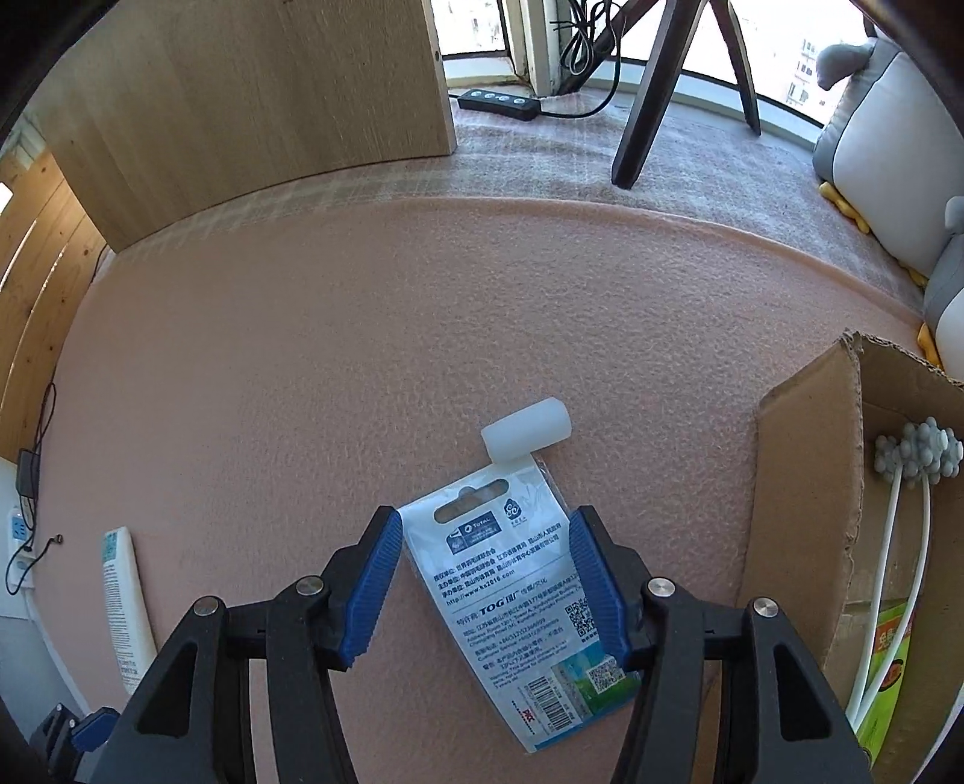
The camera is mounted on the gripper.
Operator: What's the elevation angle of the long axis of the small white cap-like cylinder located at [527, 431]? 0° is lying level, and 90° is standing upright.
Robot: 3°
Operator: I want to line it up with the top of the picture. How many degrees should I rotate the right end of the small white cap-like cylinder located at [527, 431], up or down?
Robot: turn it 25° down
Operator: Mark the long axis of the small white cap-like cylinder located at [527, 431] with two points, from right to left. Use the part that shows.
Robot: [568, 412] and [486, 449]
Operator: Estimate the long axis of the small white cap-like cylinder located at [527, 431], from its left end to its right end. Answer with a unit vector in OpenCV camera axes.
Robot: x=0.91, y=-0.42, z=-0.05
